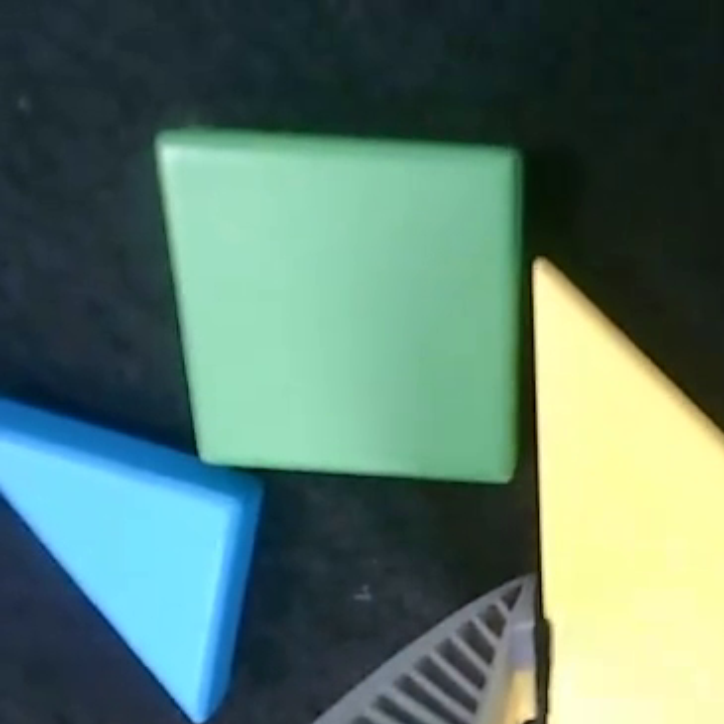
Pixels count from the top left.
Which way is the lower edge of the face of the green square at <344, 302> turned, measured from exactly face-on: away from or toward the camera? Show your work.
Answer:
Normal (right, down, forward): [-0.26, 0.33, -0.91]
Result: away from the camera
